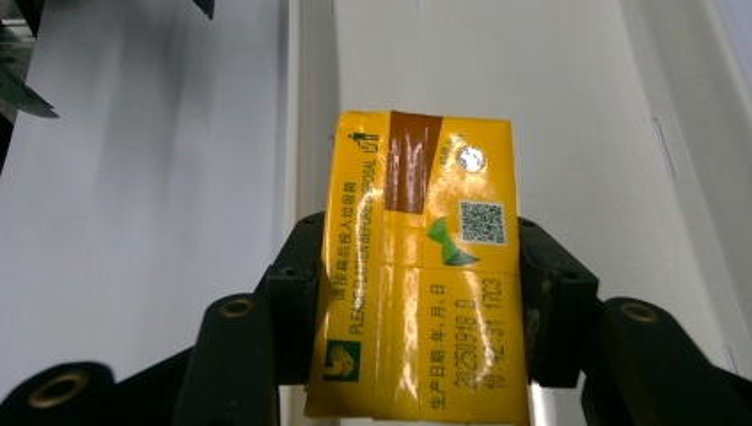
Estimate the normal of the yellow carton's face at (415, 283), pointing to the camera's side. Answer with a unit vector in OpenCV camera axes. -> [-0.01, -0.36, -0.93]
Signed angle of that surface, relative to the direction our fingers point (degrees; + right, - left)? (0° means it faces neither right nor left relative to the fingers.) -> -1
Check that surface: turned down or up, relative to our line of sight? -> up
